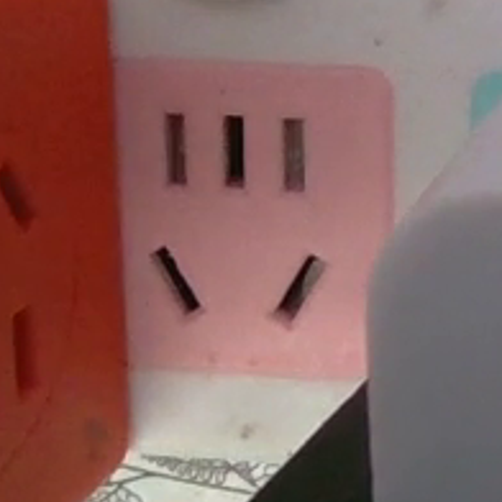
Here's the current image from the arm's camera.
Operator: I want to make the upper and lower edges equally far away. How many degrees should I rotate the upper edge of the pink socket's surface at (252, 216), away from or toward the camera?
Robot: turn it 19 deg away from the camera
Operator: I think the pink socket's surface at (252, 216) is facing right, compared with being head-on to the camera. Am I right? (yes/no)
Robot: no
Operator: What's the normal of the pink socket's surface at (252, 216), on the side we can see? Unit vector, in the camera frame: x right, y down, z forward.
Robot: (-0.37, 0.33, -0.87)
